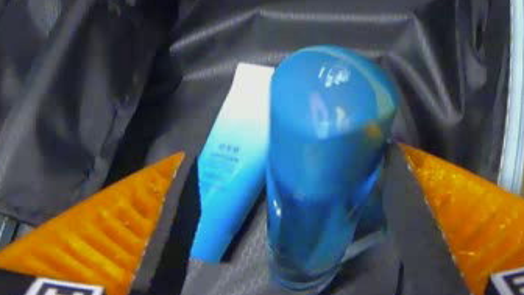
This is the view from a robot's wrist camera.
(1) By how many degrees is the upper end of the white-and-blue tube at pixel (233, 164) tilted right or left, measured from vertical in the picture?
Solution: 11 degrees right.
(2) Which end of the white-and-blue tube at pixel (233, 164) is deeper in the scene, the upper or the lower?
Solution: Upper.
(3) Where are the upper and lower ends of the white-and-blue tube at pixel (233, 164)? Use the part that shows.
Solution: (253, 64) and (213, 264)
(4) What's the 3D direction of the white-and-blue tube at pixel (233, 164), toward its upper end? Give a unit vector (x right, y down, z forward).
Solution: (0.15, -0.96, 0.23)
